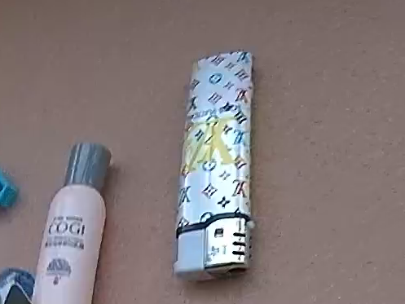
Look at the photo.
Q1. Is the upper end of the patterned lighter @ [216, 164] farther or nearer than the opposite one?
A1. farther

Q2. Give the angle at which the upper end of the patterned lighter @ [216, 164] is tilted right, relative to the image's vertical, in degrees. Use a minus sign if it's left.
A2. 3

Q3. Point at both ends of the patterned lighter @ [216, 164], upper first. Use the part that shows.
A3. [224, 50] and [212, 280]

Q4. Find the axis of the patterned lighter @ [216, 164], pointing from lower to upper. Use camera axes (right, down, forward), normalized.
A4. [0.05, -0.85, 0.52]

